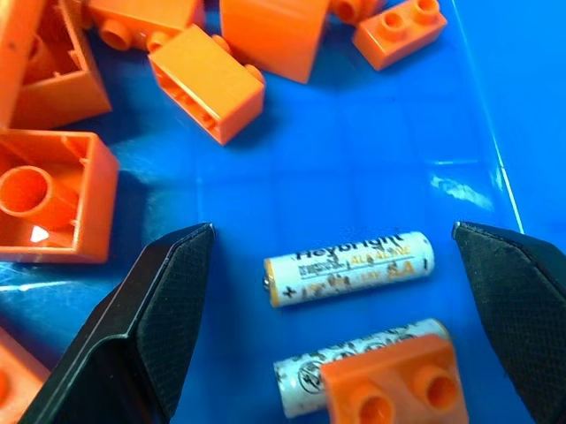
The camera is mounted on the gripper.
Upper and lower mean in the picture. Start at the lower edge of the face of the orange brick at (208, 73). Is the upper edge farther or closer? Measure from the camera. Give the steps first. Normal (right, down, forward): x=0.16, y=-0.25, z=-0.96
Result: Farther.
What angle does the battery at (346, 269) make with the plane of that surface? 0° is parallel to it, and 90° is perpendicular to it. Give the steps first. Ends: left (264, 286); right (432, 250)
Axis, right to left (right, down, forward): x=-0.97, y=0.17, z=-0.19
Other normal: x=0.16, y=-0.25, z=-0.96
Result: 1°.
